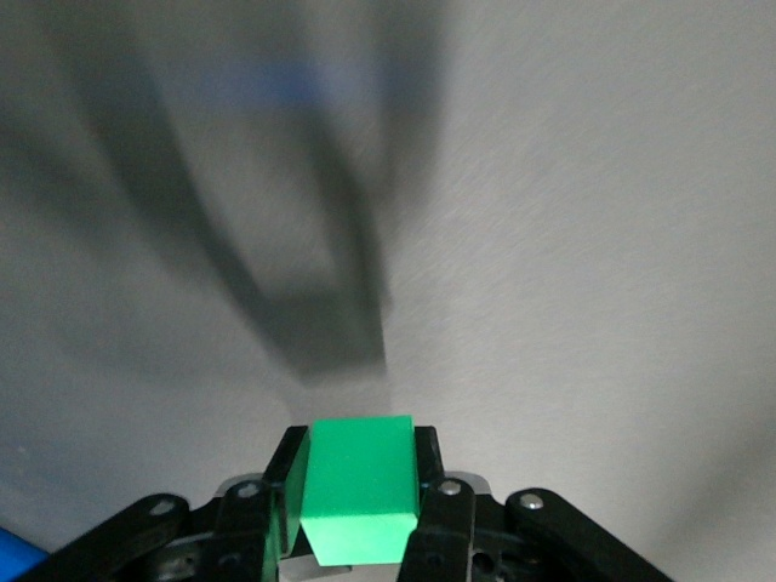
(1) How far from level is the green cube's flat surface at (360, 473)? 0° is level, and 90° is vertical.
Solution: 86°
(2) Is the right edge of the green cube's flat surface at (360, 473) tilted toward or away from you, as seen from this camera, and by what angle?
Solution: Toward by 5°
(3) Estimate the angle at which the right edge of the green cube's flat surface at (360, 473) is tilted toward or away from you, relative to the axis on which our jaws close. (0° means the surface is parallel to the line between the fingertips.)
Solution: Toward by 1°
